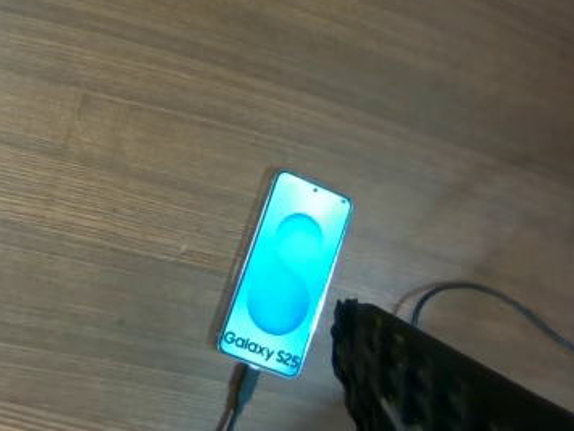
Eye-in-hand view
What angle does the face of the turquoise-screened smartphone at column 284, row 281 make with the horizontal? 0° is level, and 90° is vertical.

2°

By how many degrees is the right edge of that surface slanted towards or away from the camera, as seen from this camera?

29° away from the camera

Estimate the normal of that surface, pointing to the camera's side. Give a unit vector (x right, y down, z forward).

x=0.48, y=0.04, z=-0.87

